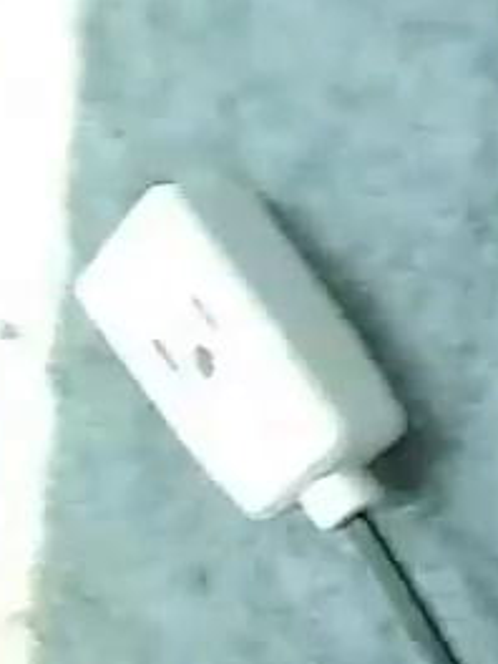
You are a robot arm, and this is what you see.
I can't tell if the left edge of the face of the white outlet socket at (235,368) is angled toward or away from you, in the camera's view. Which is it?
away
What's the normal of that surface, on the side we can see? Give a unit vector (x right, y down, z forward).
x=-0.68, y=0.12, z=-0.72
